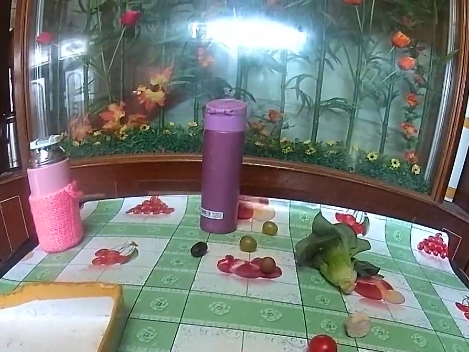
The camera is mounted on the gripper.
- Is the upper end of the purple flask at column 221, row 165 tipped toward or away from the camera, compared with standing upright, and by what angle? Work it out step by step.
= Ends: upper column 225, row 98; lower column 217, row 232
Axis, lower to upper (right, down, forward): x=0.08, y=-0.97, z=-0.24
Up: x=0.08, y=-0.97, z=-0.23
Result: 1° toward
